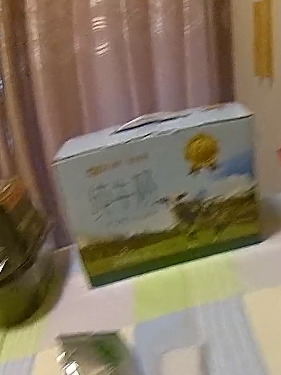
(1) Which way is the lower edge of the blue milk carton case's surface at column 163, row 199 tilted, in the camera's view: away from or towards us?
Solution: away
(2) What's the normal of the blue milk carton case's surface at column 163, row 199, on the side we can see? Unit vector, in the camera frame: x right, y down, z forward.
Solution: (0.02, 0.32, -0.95)
